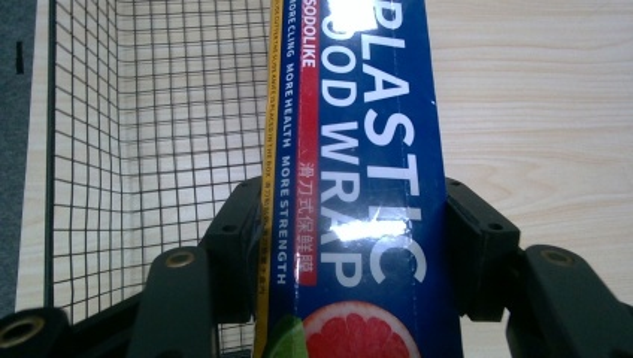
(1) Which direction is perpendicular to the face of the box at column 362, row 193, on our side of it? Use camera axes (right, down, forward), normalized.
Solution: (0.15, -0.30, -0.94)
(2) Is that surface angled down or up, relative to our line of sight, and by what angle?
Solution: up by 16°
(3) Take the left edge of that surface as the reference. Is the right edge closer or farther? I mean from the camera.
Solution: farther
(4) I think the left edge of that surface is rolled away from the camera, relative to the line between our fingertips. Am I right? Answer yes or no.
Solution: no
